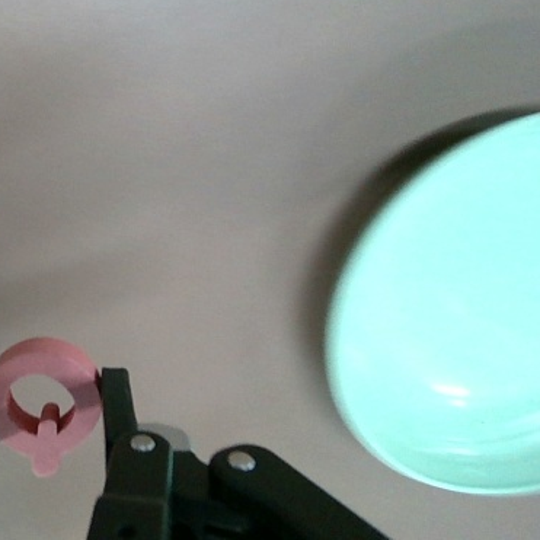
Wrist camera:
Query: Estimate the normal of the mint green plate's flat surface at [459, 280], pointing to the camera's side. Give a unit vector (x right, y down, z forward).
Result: (0.34, 0.41, -0.85)
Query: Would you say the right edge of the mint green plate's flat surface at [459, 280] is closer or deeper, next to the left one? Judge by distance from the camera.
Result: deeper
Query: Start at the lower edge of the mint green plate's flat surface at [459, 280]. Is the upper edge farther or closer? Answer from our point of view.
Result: closer
